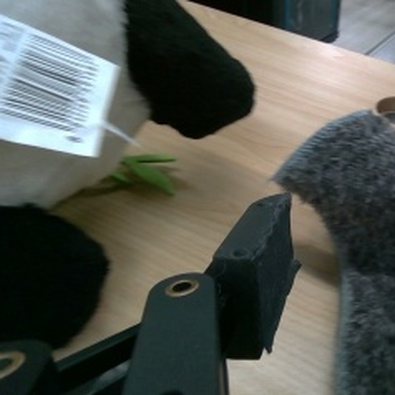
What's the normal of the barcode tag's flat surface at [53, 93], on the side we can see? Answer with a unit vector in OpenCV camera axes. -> (0.54, -0.19, -0.82)
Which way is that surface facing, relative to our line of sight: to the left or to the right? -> Right.
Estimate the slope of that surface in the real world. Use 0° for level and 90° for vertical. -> 52°.
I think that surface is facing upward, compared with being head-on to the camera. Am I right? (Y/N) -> Y
